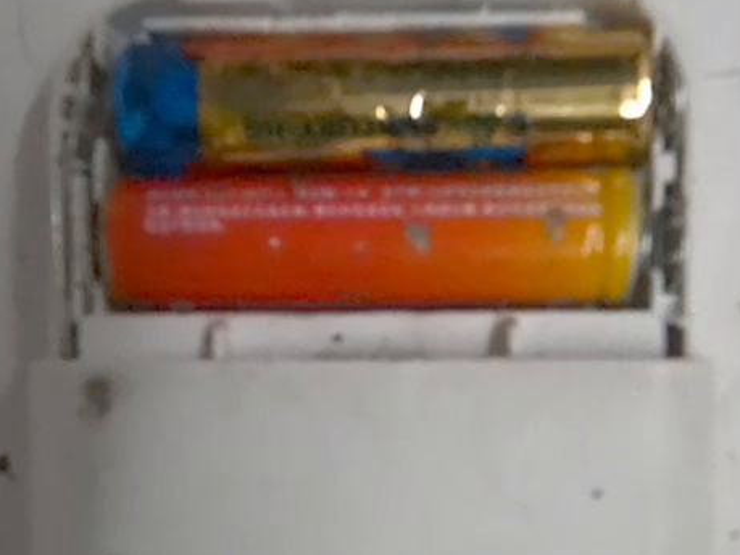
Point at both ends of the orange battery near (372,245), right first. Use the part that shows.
(643,244) and (103,246)
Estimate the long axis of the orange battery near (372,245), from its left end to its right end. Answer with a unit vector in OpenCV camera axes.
x=1.00, y=0.00, z=-0.10
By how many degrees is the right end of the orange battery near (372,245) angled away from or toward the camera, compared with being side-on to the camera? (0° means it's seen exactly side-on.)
6° toward
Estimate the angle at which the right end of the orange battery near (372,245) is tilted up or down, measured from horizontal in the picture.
0°
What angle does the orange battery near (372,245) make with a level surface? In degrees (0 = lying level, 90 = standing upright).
4°
